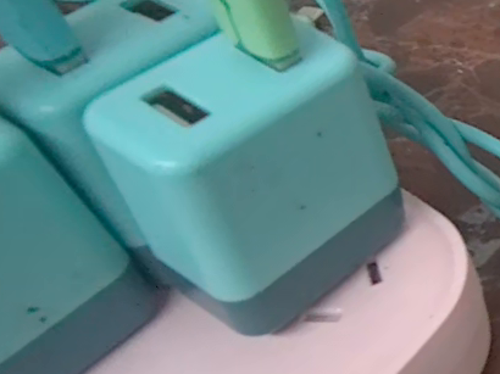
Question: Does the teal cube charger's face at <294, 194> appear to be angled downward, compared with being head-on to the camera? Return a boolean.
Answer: True

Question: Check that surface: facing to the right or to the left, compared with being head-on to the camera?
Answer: Right.

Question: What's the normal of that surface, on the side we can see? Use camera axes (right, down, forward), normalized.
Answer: [0.53, 0.40, -0.75]

